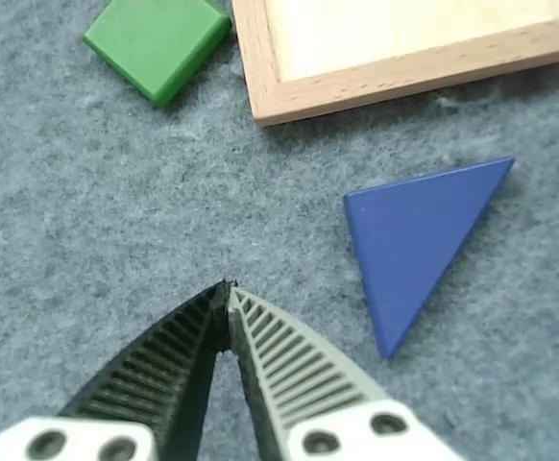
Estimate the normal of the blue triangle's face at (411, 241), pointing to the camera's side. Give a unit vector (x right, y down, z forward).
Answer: x=-0.09, y=-0.05, z=-0.99
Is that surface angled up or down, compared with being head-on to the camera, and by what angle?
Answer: 1 deg up
